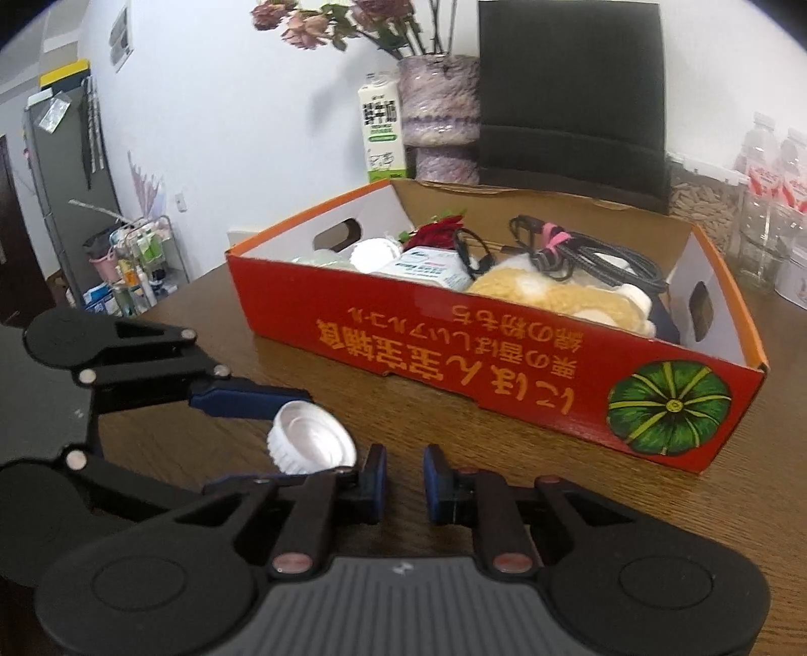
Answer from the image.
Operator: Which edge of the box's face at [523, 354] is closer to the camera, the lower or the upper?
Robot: upper
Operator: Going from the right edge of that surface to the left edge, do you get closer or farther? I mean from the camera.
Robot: farther
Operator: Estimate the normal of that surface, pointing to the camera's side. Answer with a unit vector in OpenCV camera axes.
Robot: [-0.51, 0.54, -0.68]
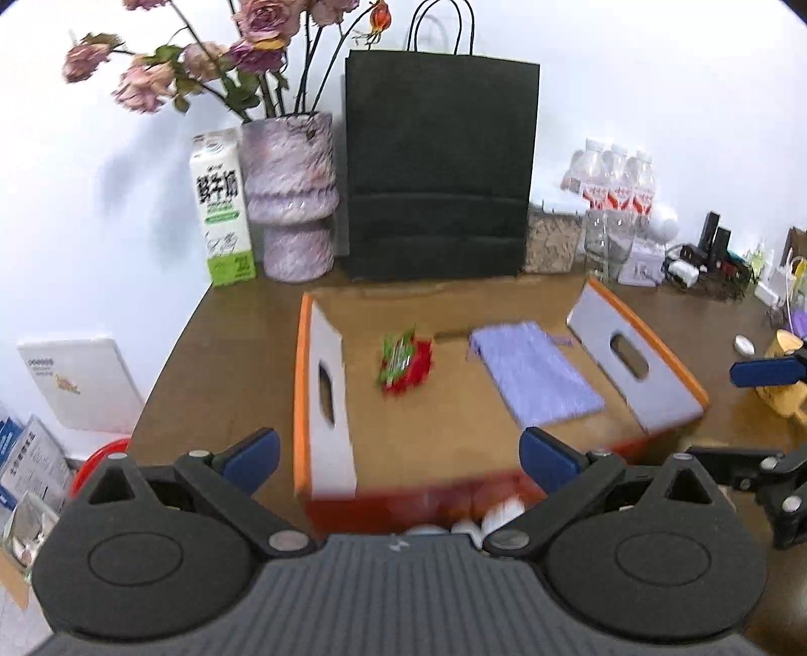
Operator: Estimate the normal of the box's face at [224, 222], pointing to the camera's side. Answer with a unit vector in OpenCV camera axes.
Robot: [0.35, 0.52, -0.78]
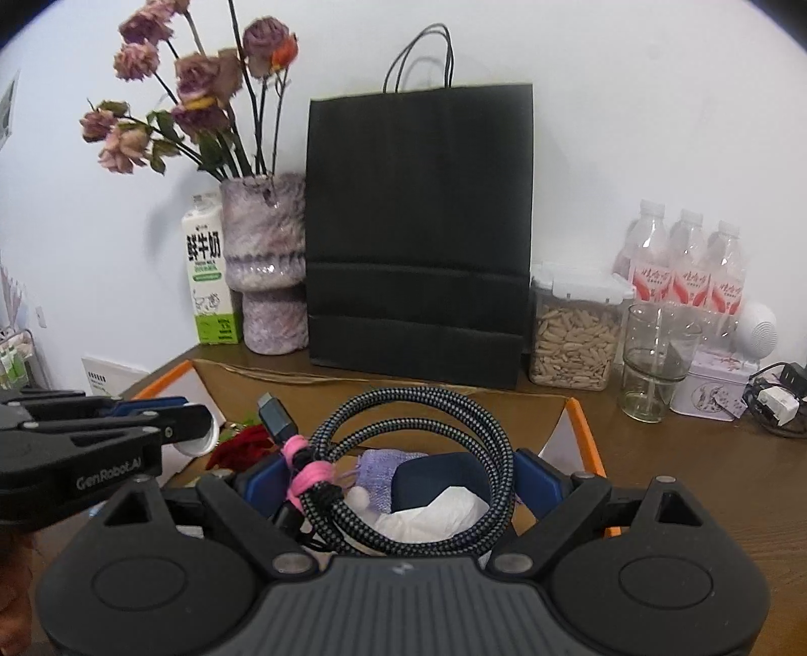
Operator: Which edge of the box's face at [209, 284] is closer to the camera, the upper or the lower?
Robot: upper
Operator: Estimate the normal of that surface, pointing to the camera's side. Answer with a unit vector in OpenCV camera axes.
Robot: [-0.02, 0.33, -0.94]
